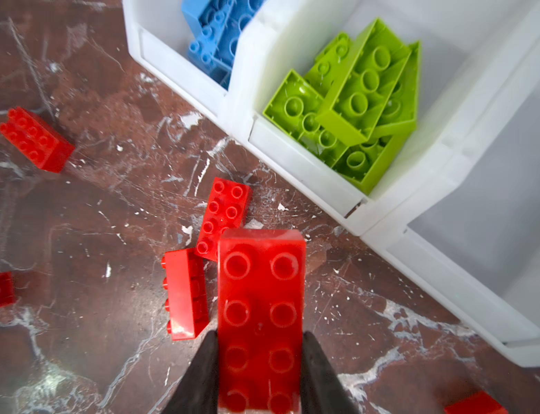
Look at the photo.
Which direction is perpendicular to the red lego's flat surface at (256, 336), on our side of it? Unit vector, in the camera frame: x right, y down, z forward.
x=0.03, y=0.04, z=-1.00

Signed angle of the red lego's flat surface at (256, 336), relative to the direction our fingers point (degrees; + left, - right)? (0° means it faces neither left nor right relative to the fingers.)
2

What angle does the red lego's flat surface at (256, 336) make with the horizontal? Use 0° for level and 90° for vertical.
11°.

